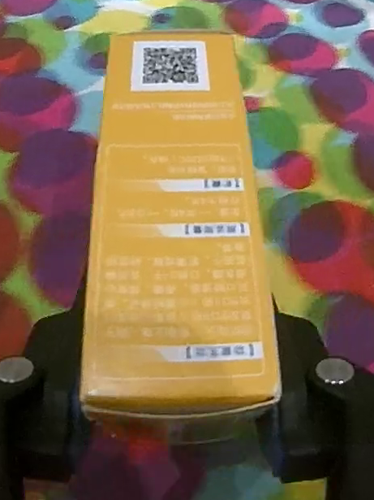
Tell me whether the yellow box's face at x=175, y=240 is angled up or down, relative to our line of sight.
Up

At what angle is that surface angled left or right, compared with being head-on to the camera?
1° right

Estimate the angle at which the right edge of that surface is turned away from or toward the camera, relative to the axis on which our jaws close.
0°

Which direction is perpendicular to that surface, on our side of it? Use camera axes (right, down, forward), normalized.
[0.03, -0.43, -0.90]

